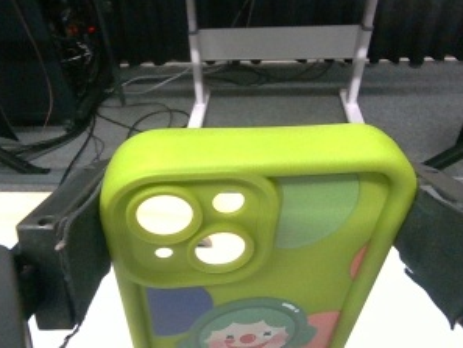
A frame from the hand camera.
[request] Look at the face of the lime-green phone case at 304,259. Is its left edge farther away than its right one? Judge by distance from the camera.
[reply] no
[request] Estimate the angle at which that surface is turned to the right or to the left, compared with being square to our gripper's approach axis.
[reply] 5 degrees right
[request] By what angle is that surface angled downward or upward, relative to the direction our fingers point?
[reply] 13 degrees down
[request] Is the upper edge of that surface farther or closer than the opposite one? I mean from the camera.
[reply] closer
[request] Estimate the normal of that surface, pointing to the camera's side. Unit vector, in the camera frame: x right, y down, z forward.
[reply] (0.12, 0.54, -0.83)
